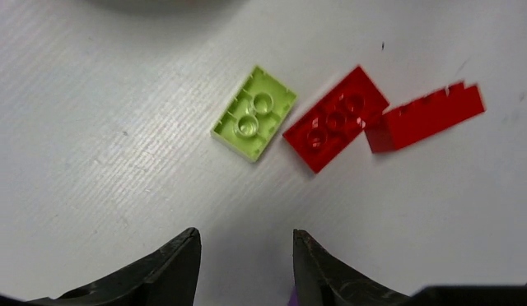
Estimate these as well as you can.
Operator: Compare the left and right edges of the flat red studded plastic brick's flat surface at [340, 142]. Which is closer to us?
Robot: left
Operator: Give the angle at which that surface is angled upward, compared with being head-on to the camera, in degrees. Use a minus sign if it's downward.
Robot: 7
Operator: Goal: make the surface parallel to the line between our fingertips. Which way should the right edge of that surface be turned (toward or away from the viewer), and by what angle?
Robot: turn it toward the viewer by 7 deg
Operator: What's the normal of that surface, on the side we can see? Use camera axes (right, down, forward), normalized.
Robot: x=0.14, y=-0.09, z=-0.99
